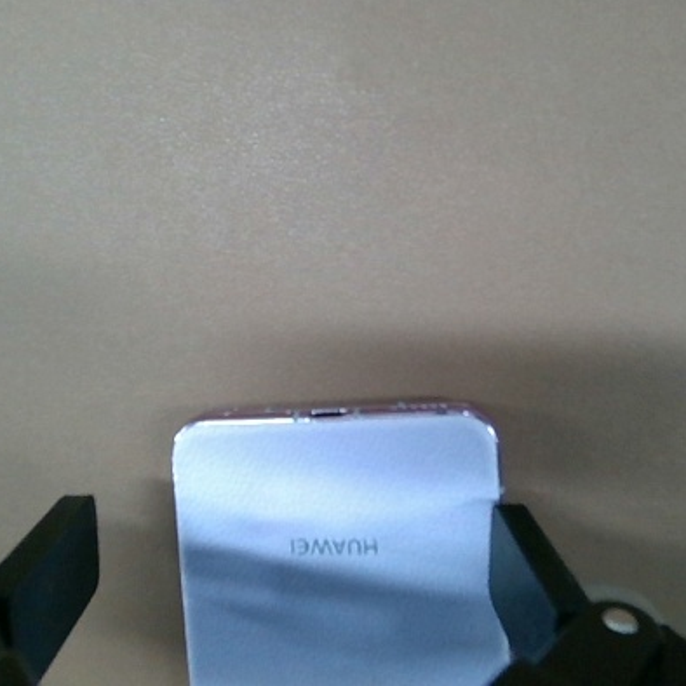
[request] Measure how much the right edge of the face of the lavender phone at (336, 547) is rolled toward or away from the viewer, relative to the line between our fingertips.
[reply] 6° toward
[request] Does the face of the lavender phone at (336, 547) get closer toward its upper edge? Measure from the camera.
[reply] yes
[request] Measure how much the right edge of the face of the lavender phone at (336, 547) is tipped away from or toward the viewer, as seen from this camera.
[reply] 7° toward
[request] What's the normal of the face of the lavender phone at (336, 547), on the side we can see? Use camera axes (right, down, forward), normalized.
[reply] [-0.11, 0.12, -0.99]
